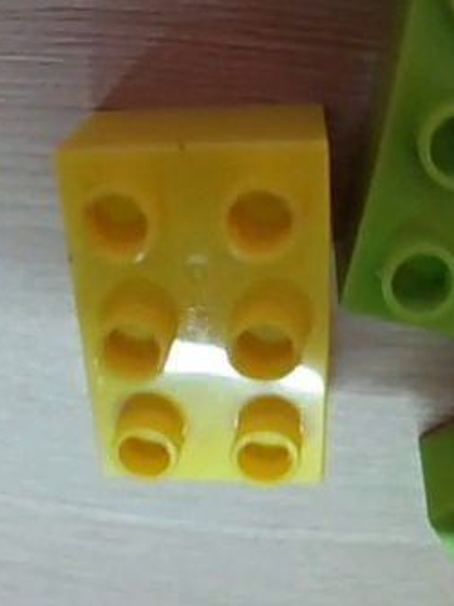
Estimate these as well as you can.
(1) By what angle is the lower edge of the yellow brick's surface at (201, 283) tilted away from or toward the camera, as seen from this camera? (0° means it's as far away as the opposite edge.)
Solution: away by 26 degrees
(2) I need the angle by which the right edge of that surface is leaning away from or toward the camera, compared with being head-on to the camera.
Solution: toward by 7 degrees
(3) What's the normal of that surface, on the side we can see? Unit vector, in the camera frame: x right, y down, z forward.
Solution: [-0.08, 0.46, -0.89]
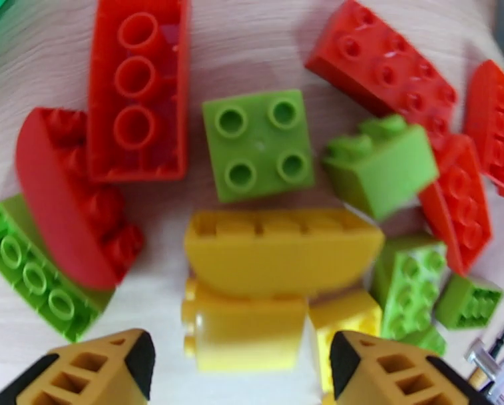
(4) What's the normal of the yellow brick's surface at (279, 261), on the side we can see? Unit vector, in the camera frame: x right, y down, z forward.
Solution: [0.11, 0.24, -0.96]
